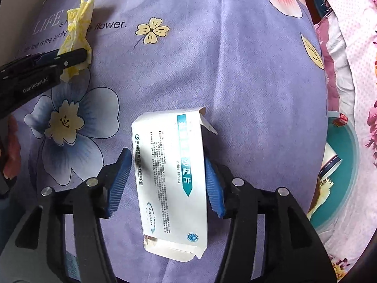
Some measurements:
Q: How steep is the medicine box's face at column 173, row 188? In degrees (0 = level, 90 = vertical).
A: 19°
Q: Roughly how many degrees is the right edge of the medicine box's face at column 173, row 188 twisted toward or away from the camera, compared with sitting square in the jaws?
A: 30° toward the camera
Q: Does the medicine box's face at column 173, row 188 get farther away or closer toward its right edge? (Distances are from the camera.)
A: closer
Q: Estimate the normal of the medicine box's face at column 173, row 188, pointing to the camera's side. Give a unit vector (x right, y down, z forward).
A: [-0.37, 0.06, -0.93]
